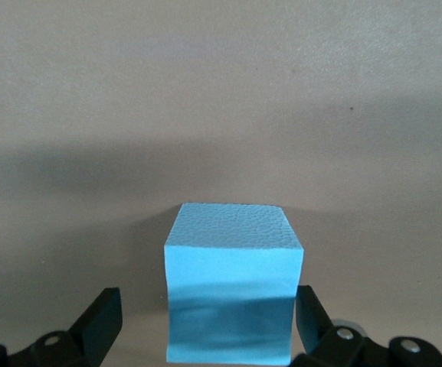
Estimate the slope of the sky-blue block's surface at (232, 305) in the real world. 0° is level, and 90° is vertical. 0°.
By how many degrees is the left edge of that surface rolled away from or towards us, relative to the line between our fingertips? 0°.
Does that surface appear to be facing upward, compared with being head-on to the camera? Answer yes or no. No.
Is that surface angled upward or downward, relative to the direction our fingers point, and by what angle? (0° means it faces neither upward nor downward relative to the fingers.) 8° downward.
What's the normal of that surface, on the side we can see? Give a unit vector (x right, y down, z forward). [-0.01, 0.24, -0.97]
